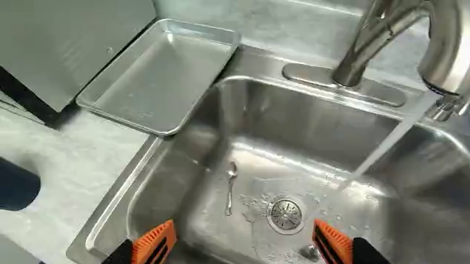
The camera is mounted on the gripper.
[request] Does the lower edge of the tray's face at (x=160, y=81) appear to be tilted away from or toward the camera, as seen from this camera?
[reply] toward
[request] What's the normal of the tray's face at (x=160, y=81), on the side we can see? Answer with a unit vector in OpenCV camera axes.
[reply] x=-0.05, y=-0.62, z=-0.78
